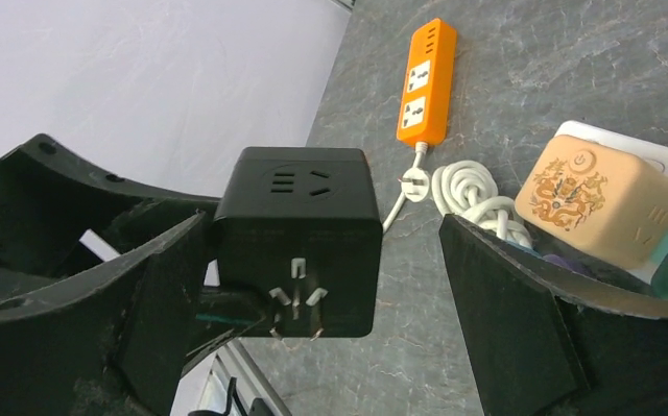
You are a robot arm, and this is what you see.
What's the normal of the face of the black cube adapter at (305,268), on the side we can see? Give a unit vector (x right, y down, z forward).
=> (0.02, 0.52, -0.85)
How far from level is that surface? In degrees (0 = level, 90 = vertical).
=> 75°
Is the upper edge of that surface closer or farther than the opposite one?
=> closer
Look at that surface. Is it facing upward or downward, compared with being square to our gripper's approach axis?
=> up
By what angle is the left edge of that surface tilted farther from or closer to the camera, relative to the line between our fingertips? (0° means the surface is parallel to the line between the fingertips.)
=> closer by 1°
